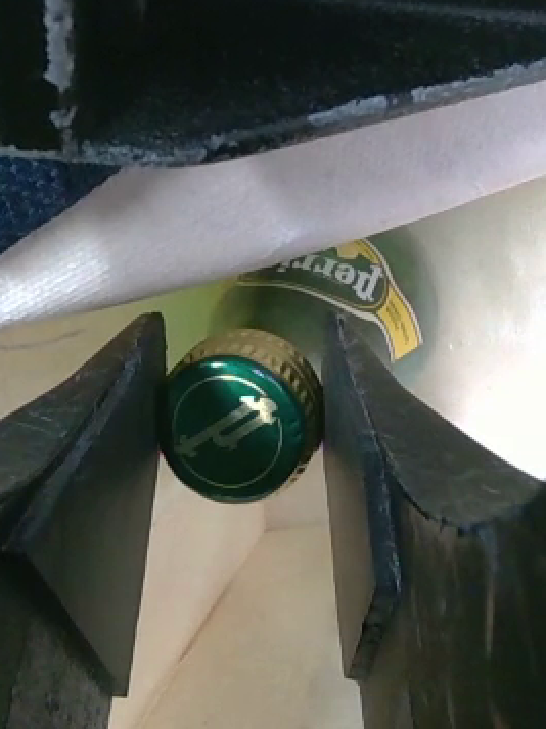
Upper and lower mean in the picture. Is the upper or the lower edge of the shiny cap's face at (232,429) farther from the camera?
lower
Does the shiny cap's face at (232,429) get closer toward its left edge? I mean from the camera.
no
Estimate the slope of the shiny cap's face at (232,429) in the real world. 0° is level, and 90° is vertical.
3°
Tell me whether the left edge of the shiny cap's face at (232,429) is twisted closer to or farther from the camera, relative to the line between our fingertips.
farther
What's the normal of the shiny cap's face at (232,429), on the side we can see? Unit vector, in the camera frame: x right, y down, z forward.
(-0.21, 0.21, -0.95)
